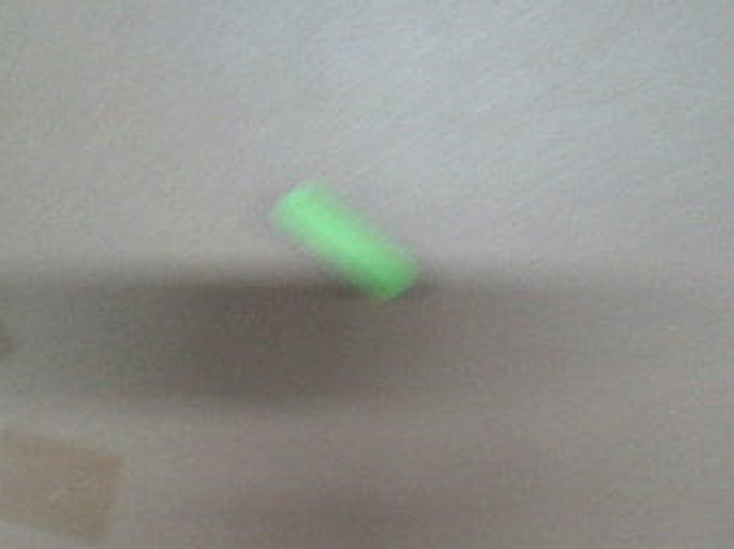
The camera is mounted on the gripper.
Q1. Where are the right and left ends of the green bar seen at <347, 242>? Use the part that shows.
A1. <408, 290> and <285, 193>

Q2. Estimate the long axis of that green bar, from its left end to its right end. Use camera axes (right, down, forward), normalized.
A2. [0.79, 0.62, 0.00]

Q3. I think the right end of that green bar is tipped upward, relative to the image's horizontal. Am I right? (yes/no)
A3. no

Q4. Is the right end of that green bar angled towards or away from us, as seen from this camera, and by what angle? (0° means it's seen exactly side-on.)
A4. 2 degrees towards

